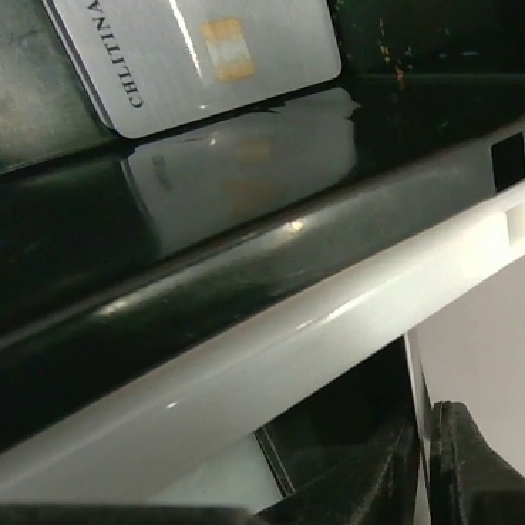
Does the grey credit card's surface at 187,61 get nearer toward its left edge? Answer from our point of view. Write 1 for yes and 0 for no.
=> 1
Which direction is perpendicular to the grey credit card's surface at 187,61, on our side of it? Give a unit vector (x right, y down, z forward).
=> [0.41, 0.19, -0.89]
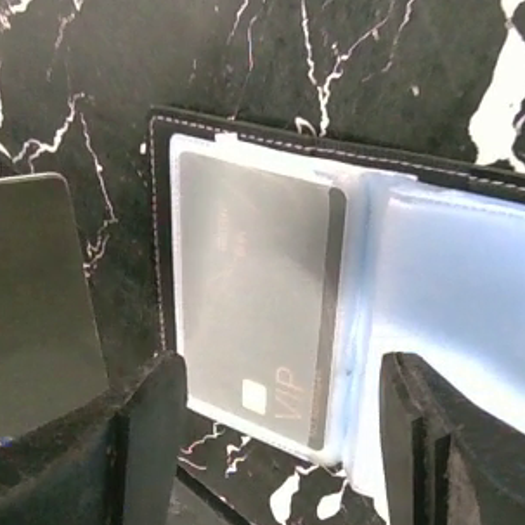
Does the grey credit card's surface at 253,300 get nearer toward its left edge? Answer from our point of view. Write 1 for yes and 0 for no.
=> 0
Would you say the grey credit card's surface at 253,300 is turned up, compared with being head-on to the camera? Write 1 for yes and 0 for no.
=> 0
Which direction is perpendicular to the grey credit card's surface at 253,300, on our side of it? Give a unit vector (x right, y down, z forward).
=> [-0.57, 0.33, -0.75]
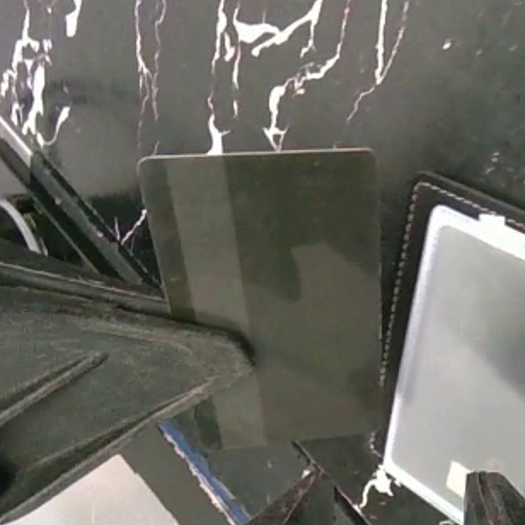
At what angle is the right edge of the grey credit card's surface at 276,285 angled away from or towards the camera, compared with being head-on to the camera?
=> 1 deg towards.
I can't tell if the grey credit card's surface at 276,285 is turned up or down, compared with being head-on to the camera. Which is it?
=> Down.
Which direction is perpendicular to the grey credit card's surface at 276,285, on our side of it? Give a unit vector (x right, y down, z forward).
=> [-0.03, 0.38, -0.92]
